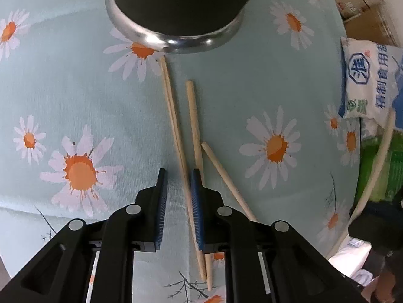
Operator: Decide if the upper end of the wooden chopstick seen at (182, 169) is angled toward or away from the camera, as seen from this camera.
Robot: Toward the camera.
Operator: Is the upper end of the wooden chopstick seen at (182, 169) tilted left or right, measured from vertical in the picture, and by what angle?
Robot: Left by 11°.
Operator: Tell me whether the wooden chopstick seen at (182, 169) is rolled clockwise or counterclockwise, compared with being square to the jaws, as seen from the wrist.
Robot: Counterclockwise.
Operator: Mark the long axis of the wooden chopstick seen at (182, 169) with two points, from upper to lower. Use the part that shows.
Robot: (162, 56) and (204, 280)
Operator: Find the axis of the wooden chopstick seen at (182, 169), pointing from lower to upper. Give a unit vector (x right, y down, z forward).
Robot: (-0.17, -0.97, -0.17)
